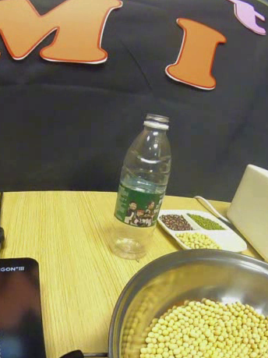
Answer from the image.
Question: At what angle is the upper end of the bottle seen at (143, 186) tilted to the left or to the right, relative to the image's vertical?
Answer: Right by 13 deg

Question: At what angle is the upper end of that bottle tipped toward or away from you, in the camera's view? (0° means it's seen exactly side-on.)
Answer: Toward by 10 deg

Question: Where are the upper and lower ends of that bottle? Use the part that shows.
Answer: (158, 115) and (125, 258)

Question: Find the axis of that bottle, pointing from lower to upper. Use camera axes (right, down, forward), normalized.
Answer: (0.19, -0.97, -0.13)

